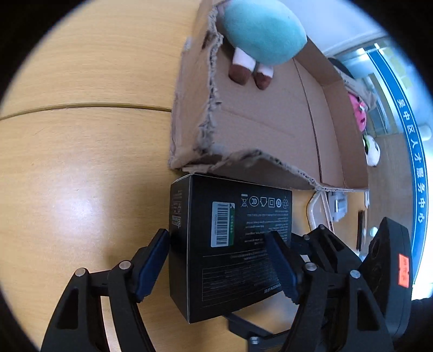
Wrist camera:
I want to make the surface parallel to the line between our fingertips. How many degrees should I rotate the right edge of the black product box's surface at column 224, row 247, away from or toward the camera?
Turn it toward the camera by 29°

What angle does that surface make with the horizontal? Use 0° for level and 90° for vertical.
3°

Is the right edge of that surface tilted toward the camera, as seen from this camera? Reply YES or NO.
NO

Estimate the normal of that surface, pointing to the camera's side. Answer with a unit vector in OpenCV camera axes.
x=0.49, y=-0.17, z=-0.85

